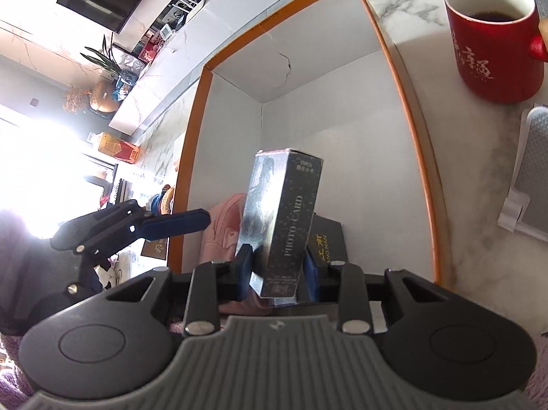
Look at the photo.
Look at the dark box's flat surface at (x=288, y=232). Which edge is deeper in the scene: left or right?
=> right
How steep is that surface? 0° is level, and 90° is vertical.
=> 61°
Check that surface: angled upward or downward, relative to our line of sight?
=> down
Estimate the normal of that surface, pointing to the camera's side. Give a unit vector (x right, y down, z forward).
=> x=0.25, y=0.13, z=-0.96
